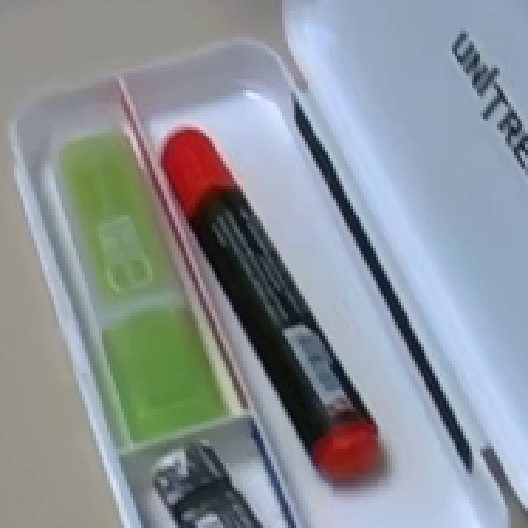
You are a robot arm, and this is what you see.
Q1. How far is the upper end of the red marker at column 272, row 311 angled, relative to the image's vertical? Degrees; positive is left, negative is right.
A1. 28

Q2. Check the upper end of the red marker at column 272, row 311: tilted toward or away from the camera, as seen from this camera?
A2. Away.

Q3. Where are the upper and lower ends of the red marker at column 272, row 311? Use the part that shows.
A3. column 176, row 132 and column 362, row 477

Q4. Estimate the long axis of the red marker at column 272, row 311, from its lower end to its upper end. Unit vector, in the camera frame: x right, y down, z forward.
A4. x=-0.37, y=-0.65, z=0.66

